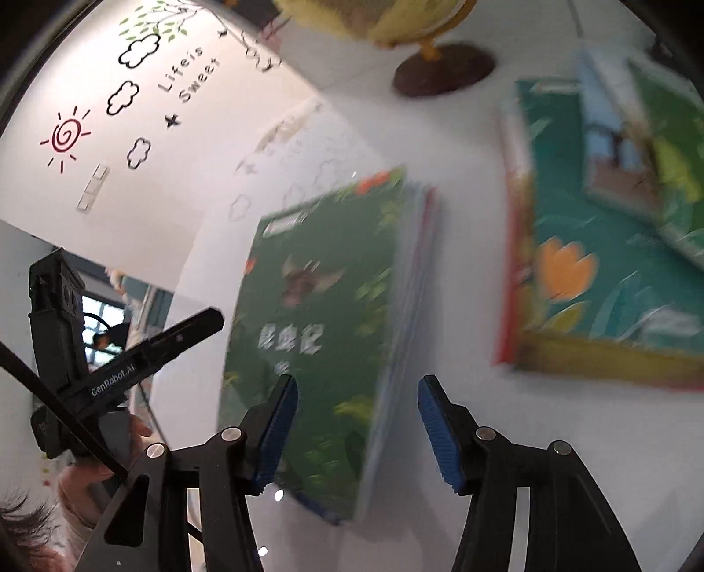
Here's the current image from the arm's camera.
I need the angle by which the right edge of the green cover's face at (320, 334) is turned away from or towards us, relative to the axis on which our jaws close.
towards by 34°
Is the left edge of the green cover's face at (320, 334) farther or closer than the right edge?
farther
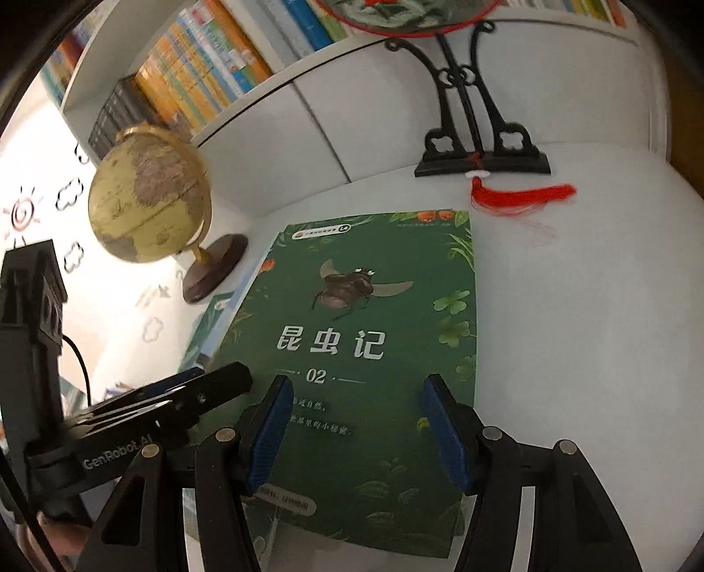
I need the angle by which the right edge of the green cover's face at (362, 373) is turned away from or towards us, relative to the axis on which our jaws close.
towards by 18°
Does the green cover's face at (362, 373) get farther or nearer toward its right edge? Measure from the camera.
nearer
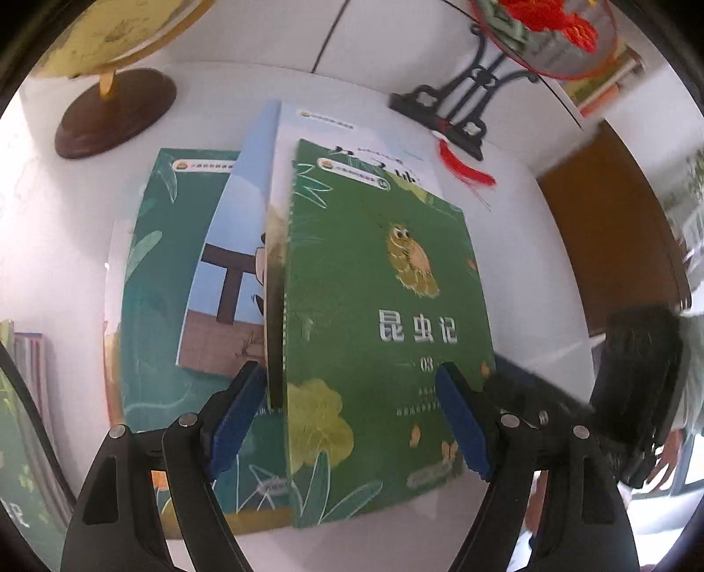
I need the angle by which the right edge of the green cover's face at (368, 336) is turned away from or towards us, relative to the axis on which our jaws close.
away by 27°
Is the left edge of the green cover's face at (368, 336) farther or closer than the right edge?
closer
